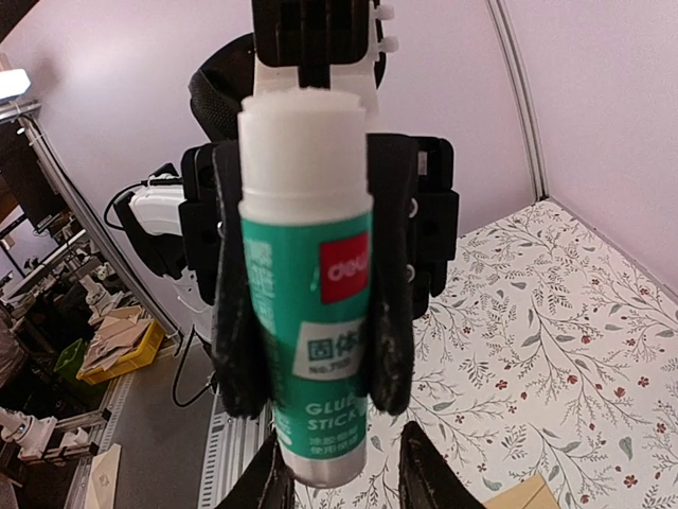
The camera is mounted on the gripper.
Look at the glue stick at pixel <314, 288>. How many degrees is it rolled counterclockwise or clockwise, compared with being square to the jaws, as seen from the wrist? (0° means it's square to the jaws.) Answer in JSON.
{"direction": "none", "degrees": 0}
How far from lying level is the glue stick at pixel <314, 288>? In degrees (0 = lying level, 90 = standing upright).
66 degrees
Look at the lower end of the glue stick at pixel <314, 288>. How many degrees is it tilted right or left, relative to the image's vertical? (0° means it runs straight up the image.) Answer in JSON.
{"direction": "right", "degrees": 3}
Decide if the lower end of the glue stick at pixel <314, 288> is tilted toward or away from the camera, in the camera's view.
Away
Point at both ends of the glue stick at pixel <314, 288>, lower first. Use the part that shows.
<329, 487> and <305, 89>
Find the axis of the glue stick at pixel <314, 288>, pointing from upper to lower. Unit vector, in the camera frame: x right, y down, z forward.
[0.03, 0.94, 0.35]
